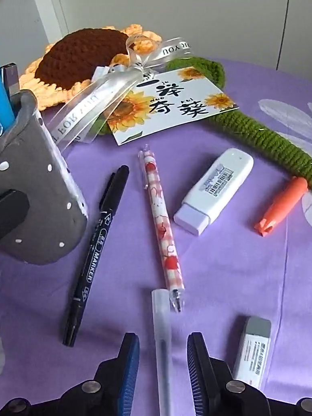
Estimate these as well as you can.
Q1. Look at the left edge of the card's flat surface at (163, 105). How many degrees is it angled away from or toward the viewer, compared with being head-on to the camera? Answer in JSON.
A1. {"direction": "away", "degrees": 8}

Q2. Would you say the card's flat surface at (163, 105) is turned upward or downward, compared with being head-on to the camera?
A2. up

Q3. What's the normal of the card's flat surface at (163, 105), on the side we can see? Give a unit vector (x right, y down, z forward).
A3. x=-0.11, y=-0.47, z=-0.87

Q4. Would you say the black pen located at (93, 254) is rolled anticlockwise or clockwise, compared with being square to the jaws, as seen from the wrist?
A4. clockwise

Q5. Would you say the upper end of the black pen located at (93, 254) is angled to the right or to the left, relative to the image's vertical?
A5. right

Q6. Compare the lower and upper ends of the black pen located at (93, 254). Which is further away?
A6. upper

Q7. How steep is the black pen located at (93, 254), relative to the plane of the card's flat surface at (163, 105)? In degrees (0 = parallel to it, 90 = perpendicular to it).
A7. 8 degrees

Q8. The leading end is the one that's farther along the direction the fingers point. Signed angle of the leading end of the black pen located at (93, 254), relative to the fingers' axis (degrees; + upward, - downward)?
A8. 55

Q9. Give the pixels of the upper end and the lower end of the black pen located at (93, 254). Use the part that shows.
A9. (124, 165) and (68, 346)

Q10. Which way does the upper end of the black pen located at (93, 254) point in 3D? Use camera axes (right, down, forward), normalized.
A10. x=0.19, y=-0.80, z=0.56

